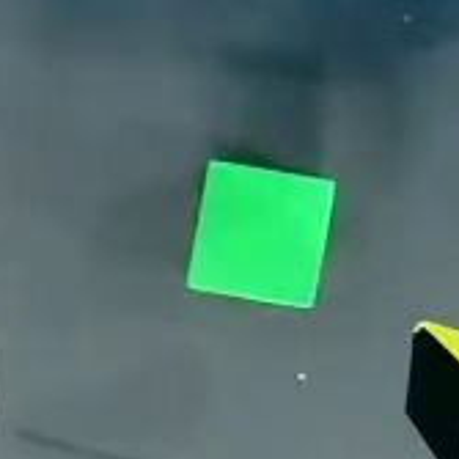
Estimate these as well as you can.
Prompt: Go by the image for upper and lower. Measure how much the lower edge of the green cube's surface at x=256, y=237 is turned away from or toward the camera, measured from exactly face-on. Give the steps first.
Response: Normal (right, down, forward): (-0.02, 0.05, -1.00)
Result: 4 degrees away

